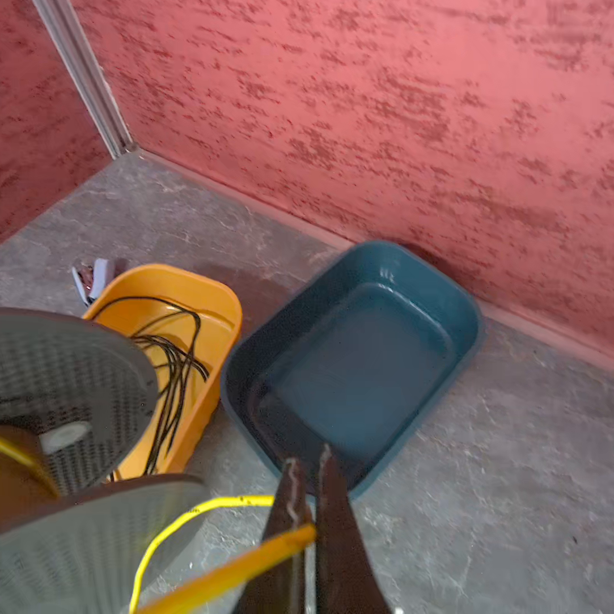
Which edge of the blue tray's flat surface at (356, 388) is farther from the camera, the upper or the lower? Upper
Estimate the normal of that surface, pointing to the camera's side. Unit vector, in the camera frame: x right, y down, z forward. (-0.06, -0.54, -0.84)
